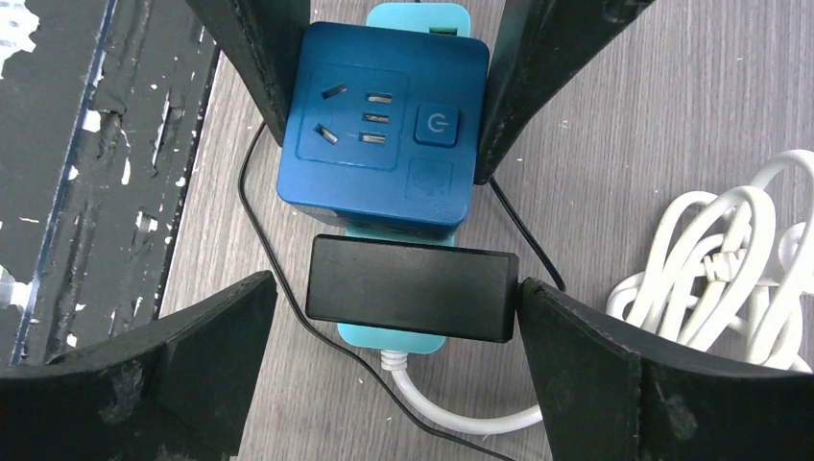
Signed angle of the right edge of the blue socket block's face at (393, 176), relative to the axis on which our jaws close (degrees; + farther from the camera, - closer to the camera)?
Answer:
-3
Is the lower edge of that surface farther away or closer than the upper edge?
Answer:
closer
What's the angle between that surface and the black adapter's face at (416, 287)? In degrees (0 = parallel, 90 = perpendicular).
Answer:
2°
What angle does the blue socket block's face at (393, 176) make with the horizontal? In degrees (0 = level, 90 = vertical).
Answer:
6°
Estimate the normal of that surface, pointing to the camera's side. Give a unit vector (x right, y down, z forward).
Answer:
[-0.04, -0.08, -1.00]
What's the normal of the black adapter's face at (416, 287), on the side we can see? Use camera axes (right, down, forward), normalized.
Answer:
[-0.06, -0.11, -0.99]
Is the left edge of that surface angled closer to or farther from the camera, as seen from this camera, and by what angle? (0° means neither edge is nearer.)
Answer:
farther from the camera by 2°
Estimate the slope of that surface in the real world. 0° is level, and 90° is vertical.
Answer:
7°
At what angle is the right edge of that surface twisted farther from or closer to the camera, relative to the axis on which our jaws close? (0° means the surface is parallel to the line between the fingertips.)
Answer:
closer to the camera by 4°
